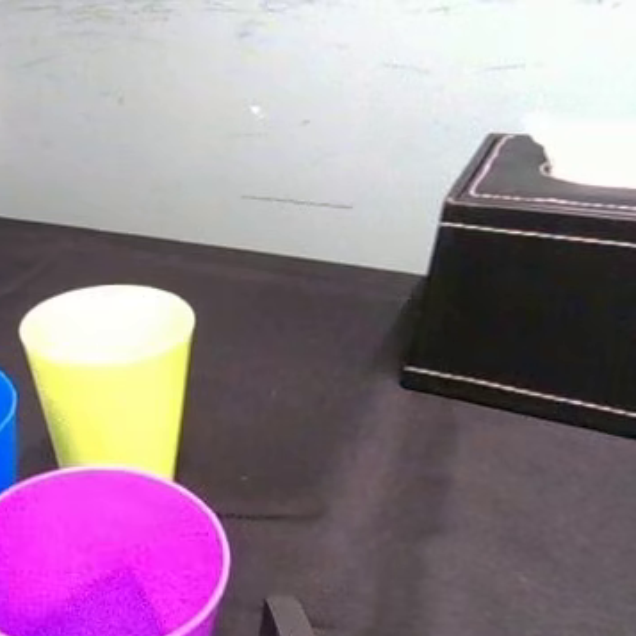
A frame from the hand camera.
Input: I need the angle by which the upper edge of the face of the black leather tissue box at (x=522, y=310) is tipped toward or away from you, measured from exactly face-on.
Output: 24 degrees toward
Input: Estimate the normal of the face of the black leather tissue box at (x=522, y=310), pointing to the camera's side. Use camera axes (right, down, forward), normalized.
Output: (-0.29, 0.41, -0.86)
